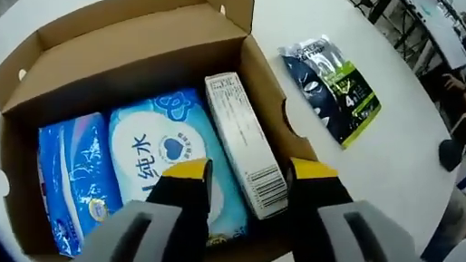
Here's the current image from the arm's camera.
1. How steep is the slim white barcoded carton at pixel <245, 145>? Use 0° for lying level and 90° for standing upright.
2°.
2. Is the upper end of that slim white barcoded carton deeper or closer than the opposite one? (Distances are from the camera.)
Deeper.
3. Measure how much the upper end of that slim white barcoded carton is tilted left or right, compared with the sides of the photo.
Left by 24°.
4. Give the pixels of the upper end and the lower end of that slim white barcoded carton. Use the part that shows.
<216, 74> and <277, 213>
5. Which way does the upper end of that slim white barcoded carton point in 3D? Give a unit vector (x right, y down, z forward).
x=-0.36, y=-0.89, z=0.28
